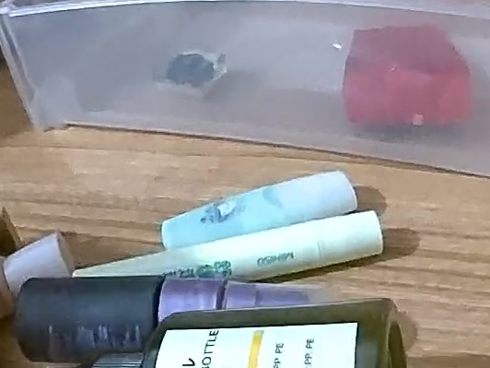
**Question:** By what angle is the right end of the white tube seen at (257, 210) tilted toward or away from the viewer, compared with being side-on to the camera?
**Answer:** away by 5 degrees

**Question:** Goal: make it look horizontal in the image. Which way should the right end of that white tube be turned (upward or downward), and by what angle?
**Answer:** turn it down by 14 degrees

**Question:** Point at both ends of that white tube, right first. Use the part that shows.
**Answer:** (353, 186) and (161, 235)

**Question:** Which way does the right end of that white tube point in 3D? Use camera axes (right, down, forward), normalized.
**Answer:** x=0.97, y=-0.24, z=0.07

